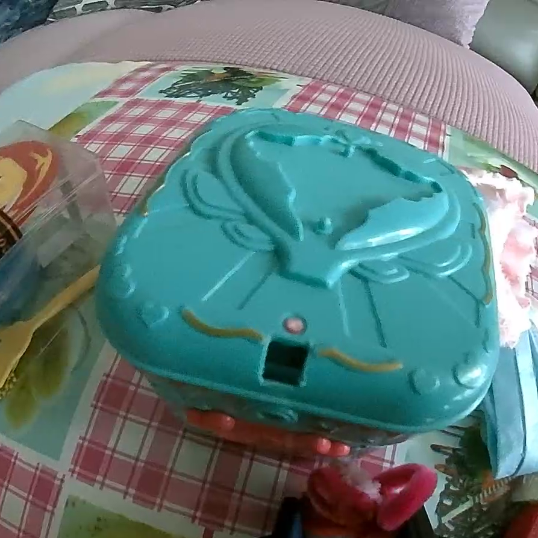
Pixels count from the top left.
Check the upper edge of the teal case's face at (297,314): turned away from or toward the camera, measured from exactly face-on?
away from the camera
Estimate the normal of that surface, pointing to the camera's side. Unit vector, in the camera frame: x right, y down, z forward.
[-0.06, -0.56, -0.82]
